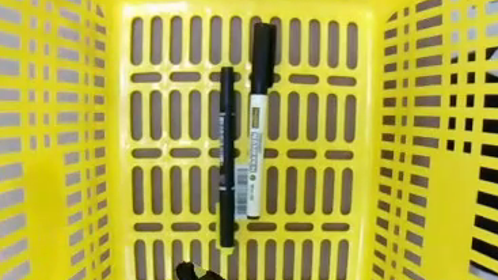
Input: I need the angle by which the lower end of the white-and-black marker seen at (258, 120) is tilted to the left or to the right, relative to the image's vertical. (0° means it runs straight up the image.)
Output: to the left by 4 degrees
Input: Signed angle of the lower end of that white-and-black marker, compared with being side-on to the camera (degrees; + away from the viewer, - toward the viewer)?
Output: 1
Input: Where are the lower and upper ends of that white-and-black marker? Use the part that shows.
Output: (251, 218) and (265, 23)
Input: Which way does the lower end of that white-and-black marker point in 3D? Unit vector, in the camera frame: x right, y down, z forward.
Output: [-0.06, 1.00, 0.05]
